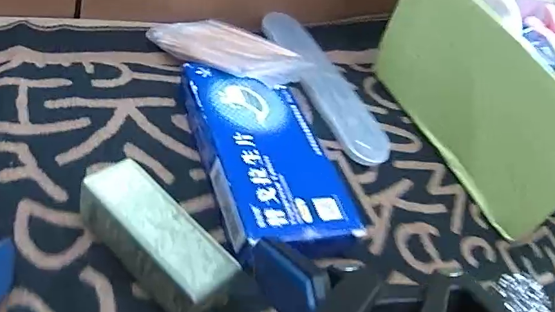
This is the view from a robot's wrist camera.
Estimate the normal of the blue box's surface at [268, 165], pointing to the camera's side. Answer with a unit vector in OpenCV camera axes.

(0.33, -0.67, -0.67)

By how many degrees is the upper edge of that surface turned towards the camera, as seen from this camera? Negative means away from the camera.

-43

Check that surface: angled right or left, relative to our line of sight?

Right

